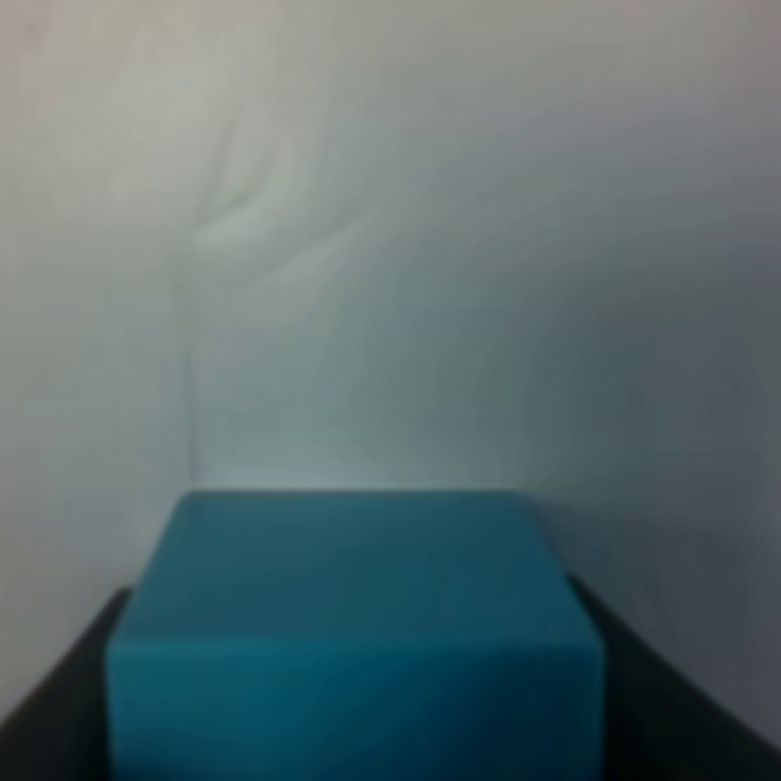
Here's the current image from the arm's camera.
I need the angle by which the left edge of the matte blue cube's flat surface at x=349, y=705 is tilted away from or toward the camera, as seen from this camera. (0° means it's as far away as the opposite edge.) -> Toward by 3 deg
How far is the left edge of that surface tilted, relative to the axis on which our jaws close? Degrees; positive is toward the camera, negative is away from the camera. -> -1
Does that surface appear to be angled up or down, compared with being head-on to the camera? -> Down
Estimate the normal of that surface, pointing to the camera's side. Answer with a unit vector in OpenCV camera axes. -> (0.10, 0.22, -0.97)
